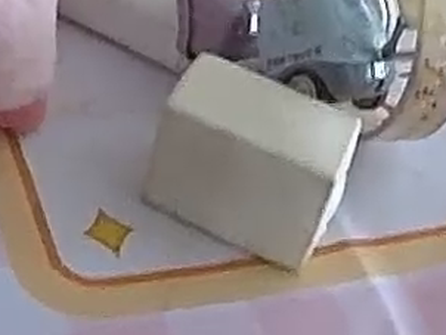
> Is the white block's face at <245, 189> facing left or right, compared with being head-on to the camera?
left
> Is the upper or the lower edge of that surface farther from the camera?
lower
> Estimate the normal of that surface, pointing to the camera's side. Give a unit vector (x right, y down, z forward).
[-0.31, 0.59, -0.74]
